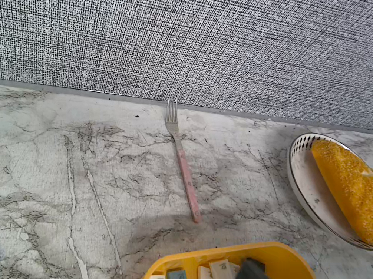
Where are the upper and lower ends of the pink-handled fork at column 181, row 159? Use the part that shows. column 166, row 100 and column 198, row 222
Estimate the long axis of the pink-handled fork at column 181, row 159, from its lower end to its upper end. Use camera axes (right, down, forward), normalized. (-0.25, -0.86, 0.44)
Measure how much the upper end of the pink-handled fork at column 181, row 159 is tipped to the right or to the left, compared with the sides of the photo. left by 15°
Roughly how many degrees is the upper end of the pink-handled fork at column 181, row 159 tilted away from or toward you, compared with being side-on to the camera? away by 24°
